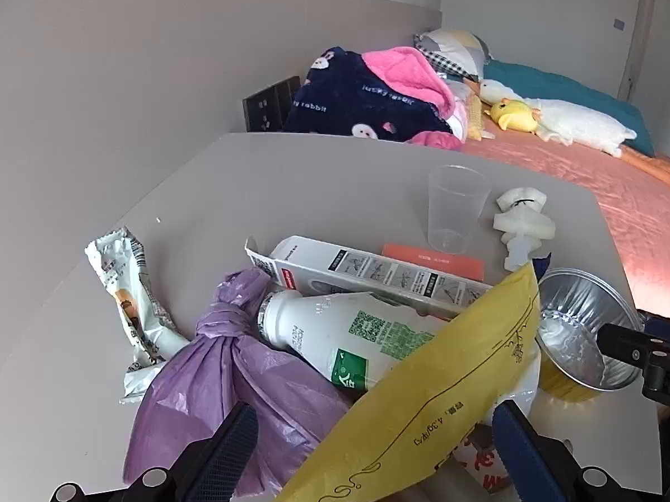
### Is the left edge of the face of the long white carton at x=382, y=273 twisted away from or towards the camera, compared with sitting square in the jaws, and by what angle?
0°.

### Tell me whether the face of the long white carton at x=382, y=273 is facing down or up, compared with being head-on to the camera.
Up.

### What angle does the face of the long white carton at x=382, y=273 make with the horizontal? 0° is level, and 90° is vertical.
2°.

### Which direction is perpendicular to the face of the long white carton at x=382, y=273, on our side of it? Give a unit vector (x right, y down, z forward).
[-0.08, -0.74, -0.67]

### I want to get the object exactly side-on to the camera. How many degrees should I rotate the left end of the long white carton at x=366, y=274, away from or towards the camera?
Turn it 17° towards the camera.

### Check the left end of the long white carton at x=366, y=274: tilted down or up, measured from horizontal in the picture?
Up.

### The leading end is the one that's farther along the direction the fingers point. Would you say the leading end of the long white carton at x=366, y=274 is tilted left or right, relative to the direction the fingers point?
Left.

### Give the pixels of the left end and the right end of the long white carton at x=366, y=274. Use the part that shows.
x=244, y=250 and x=487, y=302

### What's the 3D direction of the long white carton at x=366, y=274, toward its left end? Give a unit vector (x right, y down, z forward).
[-0.92, -0.18, 0.35]

